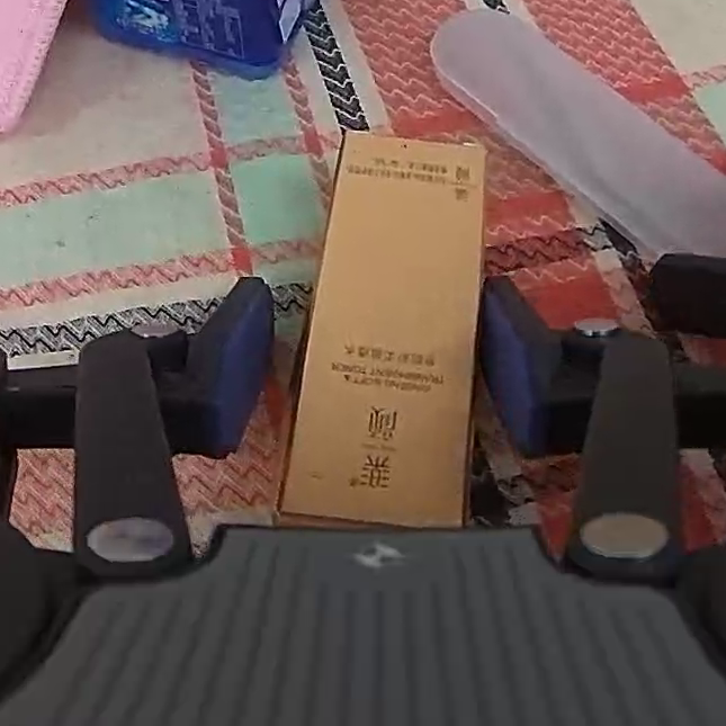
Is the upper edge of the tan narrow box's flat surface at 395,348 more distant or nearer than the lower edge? More distant
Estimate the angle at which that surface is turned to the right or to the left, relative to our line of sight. 4° right
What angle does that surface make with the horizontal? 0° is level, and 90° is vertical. 2°
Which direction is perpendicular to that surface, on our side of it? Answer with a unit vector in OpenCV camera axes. (0.03, -0.38, -0.92)
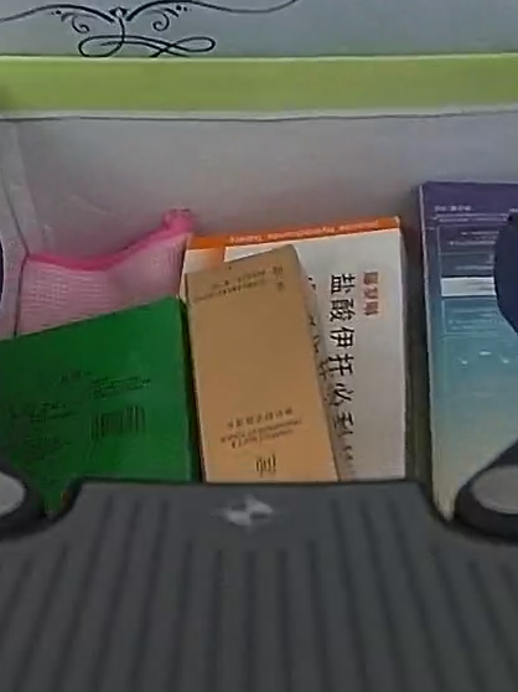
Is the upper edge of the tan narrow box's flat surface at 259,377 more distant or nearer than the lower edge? More distant
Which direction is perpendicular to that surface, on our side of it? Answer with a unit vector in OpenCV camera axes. (-0.23, -0.49, -0.84)
